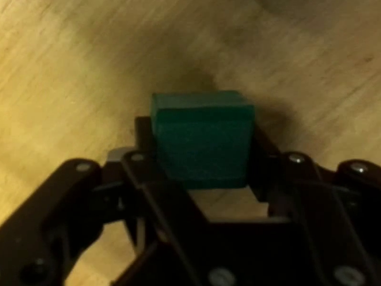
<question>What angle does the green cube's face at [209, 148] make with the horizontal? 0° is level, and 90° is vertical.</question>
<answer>3°</answer>
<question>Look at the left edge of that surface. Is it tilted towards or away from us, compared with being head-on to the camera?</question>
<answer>towards</answer>
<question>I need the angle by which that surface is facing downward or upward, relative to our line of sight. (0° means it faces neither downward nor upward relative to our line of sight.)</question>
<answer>21° down</answer>
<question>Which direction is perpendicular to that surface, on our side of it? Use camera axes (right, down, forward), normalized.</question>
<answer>[0.12, 0.33, -0.94]</answer>
